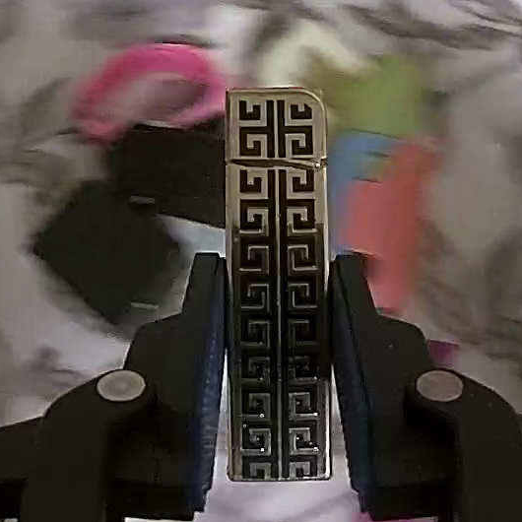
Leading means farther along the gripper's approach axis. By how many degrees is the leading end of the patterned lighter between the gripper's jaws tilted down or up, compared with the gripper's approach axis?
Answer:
Up by 57 degrees.
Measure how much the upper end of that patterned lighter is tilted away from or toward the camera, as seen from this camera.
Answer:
Away from the camera by 1 degree.
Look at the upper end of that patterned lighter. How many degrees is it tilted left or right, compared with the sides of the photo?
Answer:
Left by 1 degree.
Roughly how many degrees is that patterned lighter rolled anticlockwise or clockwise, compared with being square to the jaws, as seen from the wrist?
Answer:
Anticlockwise by 1 degree.
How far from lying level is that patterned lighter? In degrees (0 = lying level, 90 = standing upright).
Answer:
10 degrees.
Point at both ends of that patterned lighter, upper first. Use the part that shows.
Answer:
x=276, y=86 and x=280, y=482
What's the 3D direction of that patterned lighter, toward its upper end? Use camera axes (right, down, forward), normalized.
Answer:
x=0.00, y=-1.00, z=0.06
